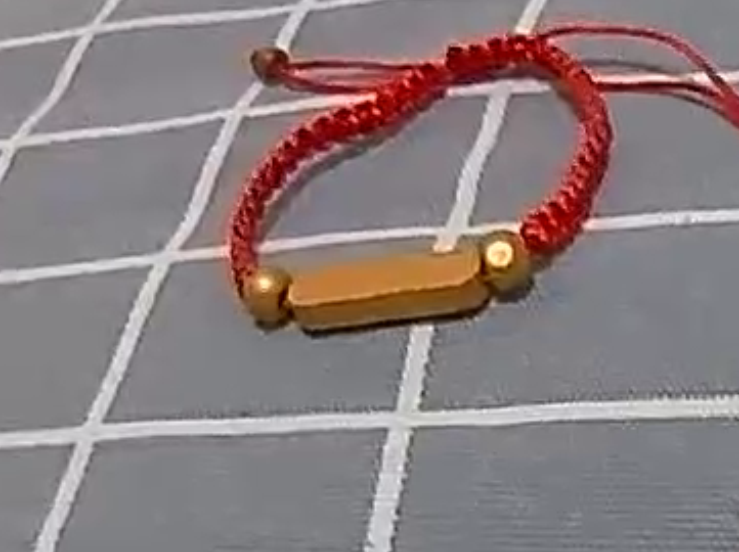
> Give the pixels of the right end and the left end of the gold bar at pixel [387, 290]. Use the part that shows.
[487, 274] and [288, 307]
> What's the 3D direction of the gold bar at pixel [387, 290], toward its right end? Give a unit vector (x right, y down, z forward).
(0.95, -0.15, -0.27)
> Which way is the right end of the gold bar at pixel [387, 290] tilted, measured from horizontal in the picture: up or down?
up
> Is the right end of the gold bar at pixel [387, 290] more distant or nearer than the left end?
nearer
